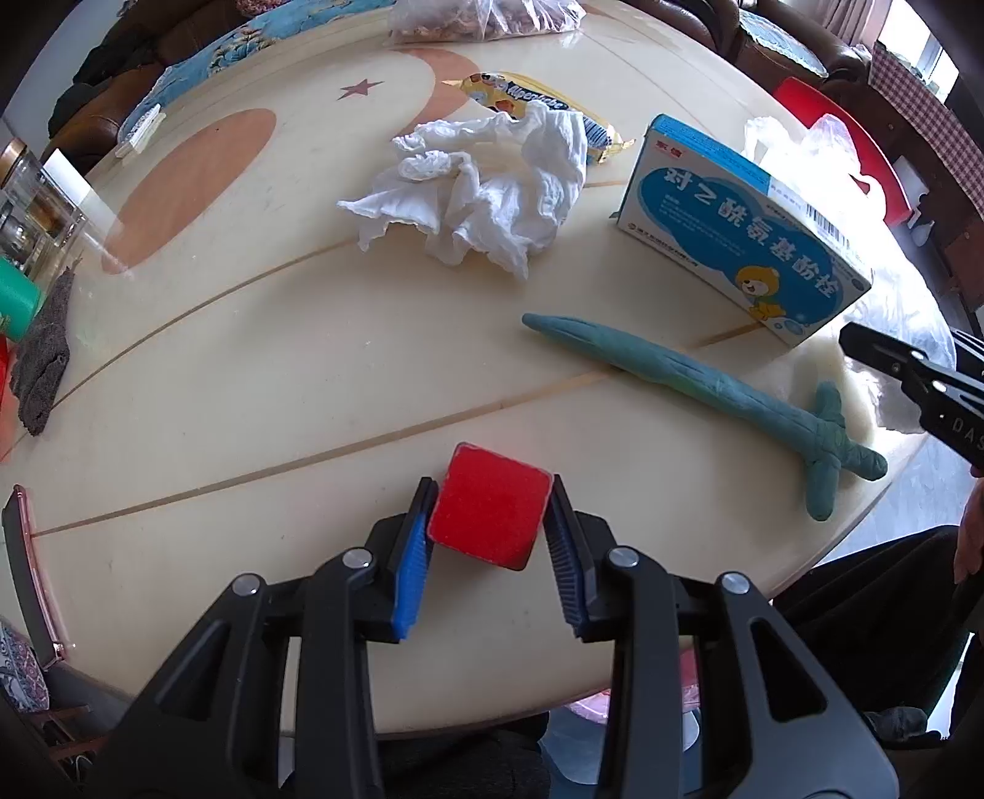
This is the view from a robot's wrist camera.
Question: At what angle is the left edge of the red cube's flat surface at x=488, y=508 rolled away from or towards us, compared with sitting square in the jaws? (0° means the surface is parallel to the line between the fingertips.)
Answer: 2 degrees away from us

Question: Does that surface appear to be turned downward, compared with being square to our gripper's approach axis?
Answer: nope

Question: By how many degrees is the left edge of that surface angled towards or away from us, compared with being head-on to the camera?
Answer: 2 degrees away from us

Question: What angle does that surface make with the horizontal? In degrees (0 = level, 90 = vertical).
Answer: 1 degree

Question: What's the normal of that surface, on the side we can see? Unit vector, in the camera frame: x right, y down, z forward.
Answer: [-0.02, -0.28, -0.96]

